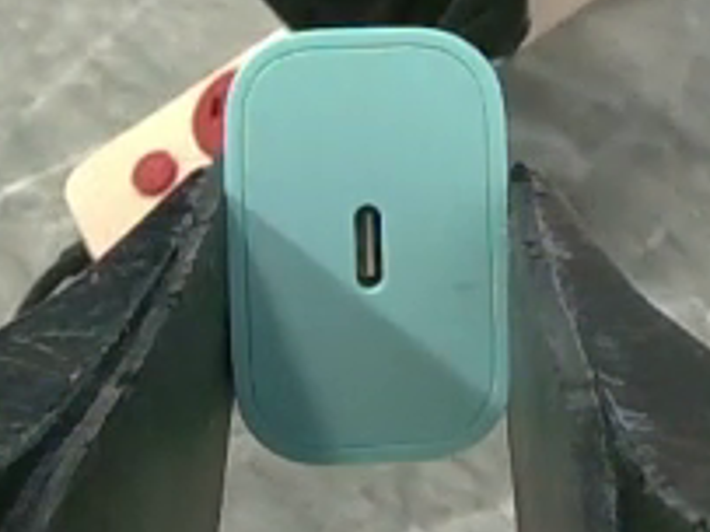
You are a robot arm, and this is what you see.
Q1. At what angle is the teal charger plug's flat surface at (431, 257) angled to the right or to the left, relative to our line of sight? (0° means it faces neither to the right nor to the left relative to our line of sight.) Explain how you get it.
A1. Normal (right, down, forward): (0.02, 0.17, -0.99)
Result: Right by 4 degrees

